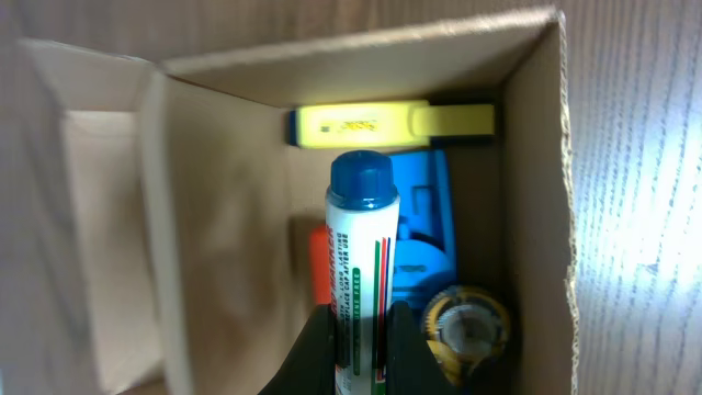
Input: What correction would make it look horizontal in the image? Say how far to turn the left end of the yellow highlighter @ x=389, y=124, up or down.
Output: turn it up by 3°
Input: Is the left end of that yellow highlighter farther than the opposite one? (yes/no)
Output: yes
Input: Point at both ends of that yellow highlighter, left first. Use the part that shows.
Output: x=290, y=130 and x=494, y=119
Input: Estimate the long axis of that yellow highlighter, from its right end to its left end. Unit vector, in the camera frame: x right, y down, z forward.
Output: x=-0.96, y=0.00, z=0.28
